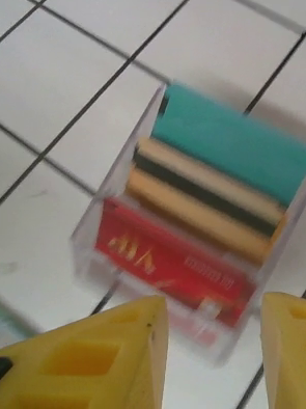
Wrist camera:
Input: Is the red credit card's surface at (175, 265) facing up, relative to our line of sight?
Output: no
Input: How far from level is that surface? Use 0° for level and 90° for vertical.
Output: 46°
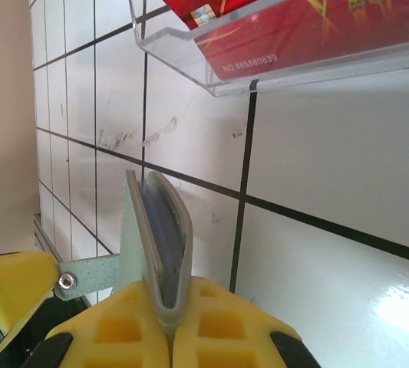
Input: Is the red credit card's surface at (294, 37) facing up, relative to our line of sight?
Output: no
